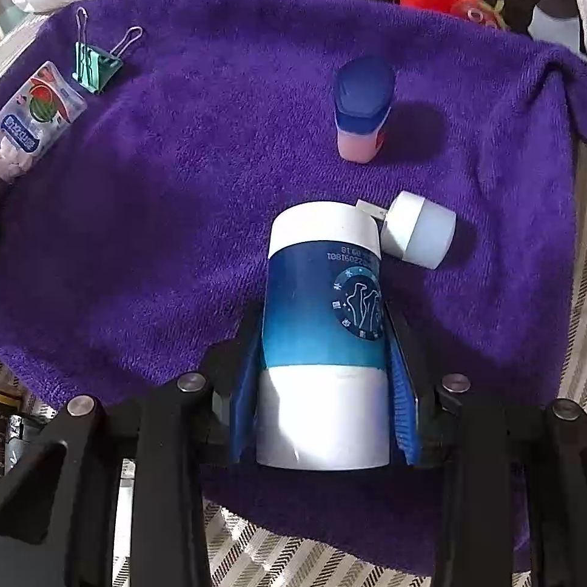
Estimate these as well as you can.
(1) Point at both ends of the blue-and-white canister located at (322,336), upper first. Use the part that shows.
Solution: (325,202) and (318,470)
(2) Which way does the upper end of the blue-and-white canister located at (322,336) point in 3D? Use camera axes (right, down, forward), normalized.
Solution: [0.06, -0.95, 0.32]
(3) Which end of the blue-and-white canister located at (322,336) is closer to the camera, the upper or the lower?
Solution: The lower end
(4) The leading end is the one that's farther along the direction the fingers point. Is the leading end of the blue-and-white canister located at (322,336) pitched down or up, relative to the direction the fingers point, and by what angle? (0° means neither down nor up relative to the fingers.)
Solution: Up by 45 degrees
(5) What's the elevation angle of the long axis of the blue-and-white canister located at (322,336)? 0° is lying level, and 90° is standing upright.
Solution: 4 degrees
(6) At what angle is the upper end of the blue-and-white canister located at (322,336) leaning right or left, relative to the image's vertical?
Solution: Right by 2 degrees
